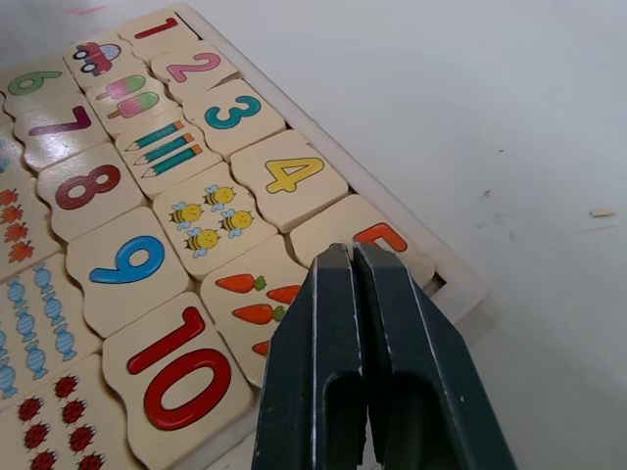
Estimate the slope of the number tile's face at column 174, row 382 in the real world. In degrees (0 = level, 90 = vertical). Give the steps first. Normal (right, down, forward): x=-0.06, y=-0.53, z=-0.85
Up: x=-0.02, y=-0.54, z=-0.84
Result: 2 degrees
